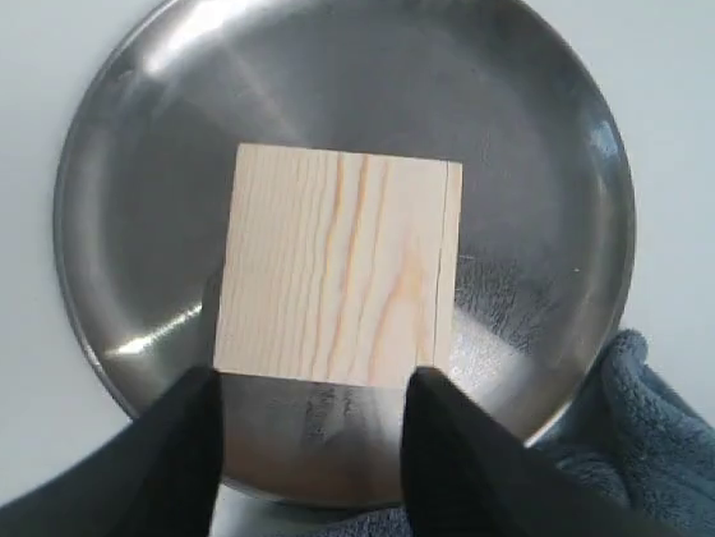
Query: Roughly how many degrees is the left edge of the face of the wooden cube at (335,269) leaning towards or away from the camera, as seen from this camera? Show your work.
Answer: Normal (right, down, forward): (0.07, -0.15, -0.99)
Result: 2° towards the camera
